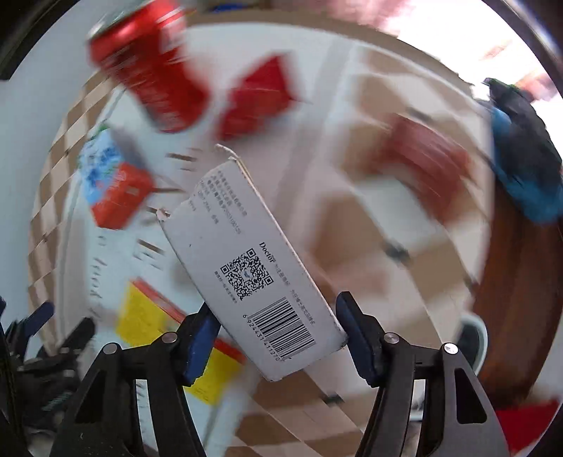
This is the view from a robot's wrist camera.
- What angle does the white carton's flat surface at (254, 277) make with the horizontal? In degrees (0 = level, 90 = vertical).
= 8 degrees
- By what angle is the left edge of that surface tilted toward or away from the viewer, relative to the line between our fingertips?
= 0 degrees
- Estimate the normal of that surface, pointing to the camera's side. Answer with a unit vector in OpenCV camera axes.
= (0.02, 0.02, -1.00)
